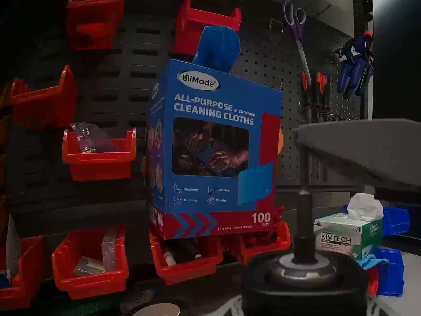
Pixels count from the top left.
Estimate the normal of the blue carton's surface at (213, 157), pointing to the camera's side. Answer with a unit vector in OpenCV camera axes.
(0.35, -0.02, -0.94)

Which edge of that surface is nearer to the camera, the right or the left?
The left edge.

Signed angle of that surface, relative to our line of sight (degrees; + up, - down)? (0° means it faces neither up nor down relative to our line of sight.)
1

